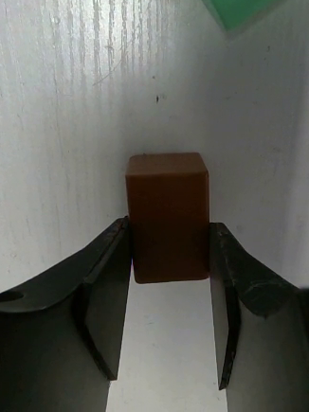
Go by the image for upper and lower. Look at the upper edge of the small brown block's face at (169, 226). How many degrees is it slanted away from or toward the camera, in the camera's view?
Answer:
Toward the camera by 26°
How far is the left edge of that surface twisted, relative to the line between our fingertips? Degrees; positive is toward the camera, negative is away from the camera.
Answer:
2
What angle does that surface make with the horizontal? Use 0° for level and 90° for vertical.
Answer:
4°
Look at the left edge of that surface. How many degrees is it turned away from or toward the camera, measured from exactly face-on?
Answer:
Away from the camera by 1°
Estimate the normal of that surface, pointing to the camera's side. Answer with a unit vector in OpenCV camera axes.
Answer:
(-0.05, 0.38, -0.92)
